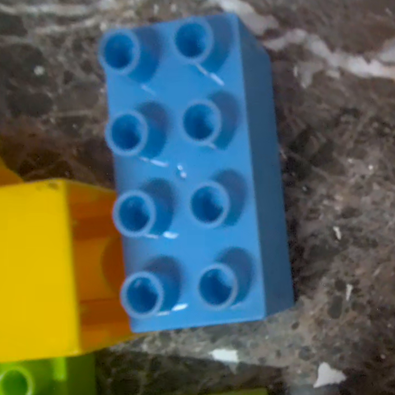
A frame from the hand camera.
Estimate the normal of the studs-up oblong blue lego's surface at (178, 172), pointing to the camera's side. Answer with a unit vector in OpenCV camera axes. x=-0.51, y=-0.12, z=-0.85
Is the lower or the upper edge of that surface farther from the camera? upper
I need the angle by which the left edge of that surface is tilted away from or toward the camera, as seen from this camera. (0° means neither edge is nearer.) 33° away
